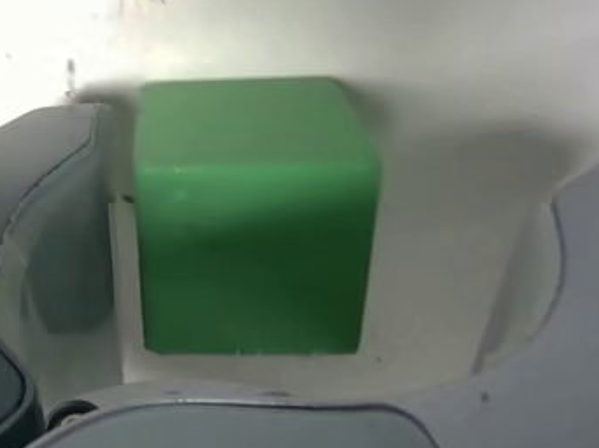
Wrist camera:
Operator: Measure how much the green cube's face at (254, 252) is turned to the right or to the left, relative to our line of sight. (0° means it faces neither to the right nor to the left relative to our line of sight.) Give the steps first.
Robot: Normal (right, down, forward): (0.13, 0.47, -0.87)
Result: 5° right.
